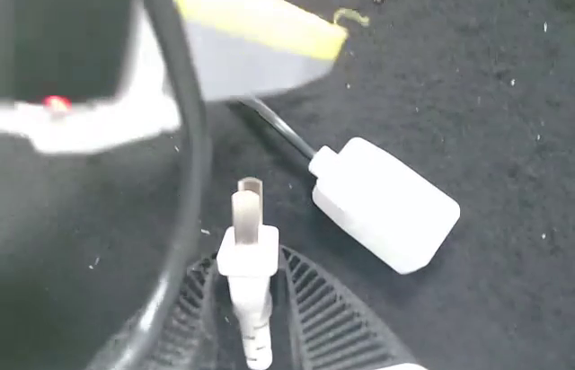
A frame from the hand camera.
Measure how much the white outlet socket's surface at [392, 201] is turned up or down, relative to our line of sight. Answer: 19 deg up
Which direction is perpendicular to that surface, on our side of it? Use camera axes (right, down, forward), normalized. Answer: [0.03, -0.36, -0.93]
